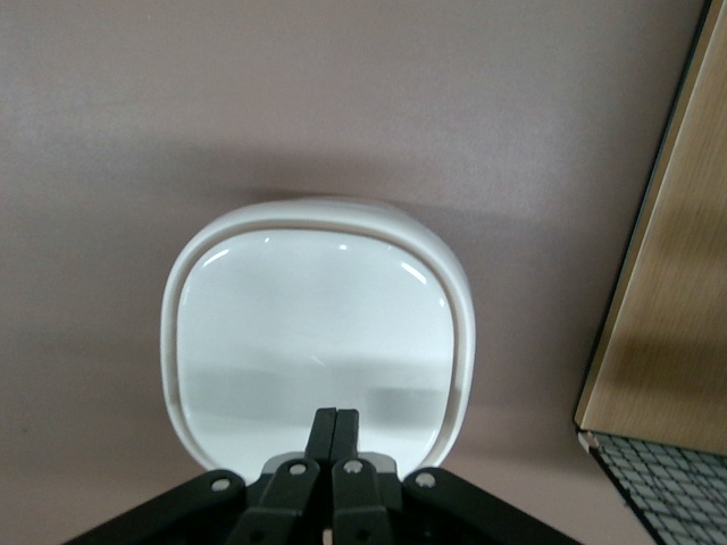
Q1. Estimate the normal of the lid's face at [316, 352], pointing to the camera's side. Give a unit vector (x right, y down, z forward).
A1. x=-0.02, y=0.21, z=-0.98

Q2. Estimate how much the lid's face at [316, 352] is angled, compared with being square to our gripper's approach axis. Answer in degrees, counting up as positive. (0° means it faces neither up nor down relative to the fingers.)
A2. -5

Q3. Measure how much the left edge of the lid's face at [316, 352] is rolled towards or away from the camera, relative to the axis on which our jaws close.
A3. 0°

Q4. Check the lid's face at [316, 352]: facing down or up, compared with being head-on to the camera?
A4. Down

